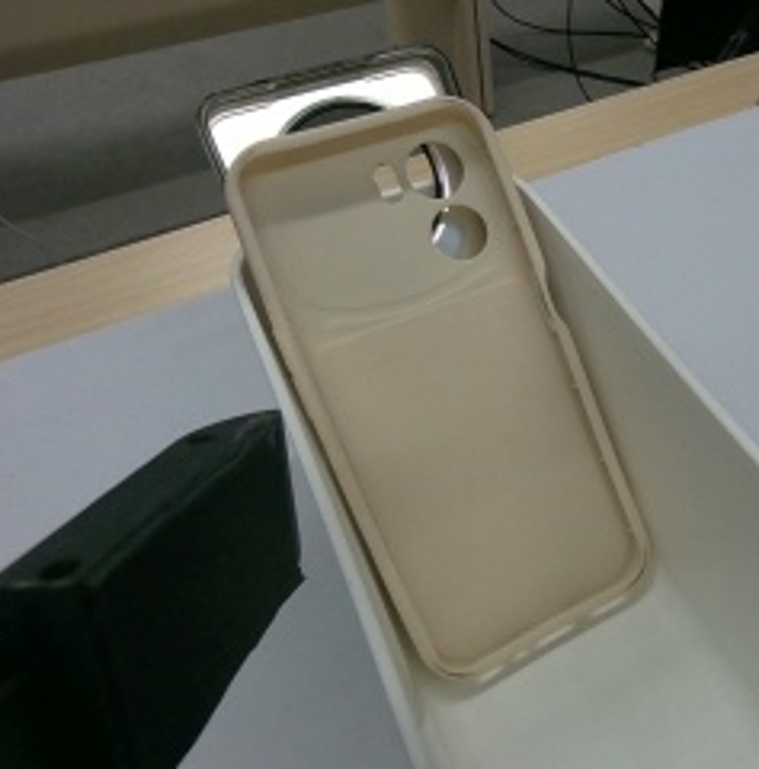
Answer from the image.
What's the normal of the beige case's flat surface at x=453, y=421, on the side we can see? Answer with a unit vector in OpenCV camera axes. [0.03, -0.04, -1.00]
